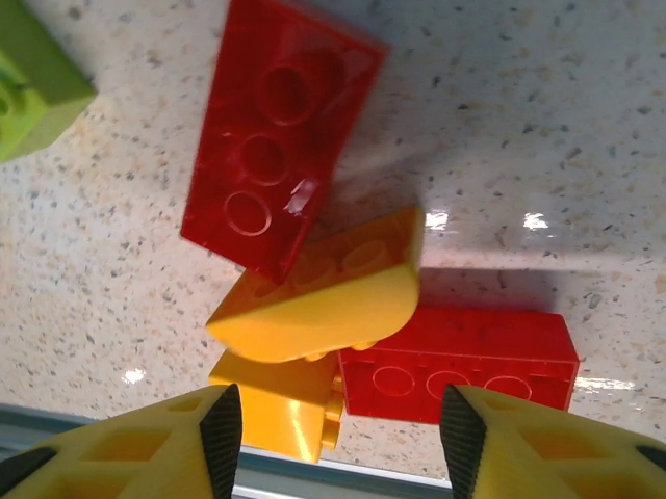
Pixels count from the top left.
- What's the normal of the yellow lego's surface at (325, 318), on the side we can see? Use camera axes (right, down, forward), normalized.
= x=-0.23, y=0.50, z=-0.83
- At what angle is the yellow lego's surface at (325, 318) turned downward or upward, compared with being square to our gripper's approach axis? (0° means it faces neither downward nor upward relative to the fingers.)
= Down by 5°
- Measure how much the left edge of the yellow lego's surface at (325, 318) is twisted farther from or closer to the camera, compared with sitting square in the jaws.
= Farther by 13°
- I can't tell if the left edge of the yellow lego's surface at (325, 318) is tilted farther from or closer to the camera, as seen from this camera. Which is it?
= Farther
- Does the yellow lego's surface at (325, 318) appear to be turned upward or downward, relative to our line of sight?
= Down
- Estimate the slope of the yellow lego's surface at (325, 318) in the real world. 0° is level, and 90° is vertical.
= 0°
